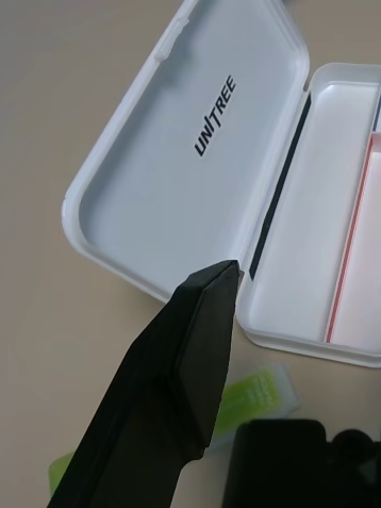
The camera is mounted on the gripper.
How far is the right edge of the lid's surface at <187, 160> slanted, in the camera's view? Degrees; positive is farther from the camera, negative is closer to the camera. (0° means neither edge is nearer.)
45
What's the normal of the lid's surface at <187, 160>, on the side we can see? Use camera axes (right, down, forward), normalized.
(0.70, 0.01, -0.71)
